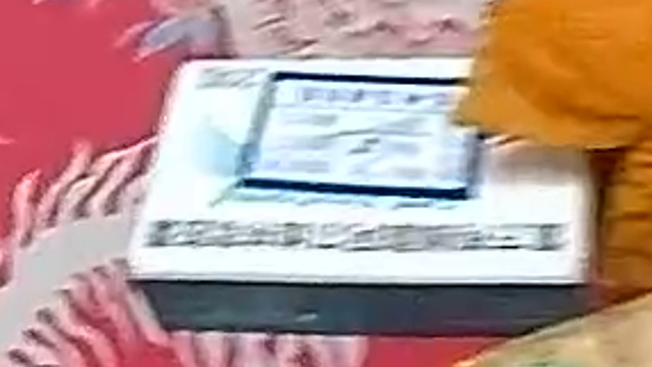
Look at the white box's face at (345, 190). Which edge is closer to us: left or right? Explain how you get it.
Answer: Normal (right, down, forward): [-0.25, -0.58, -0.78]
Result: the right edge
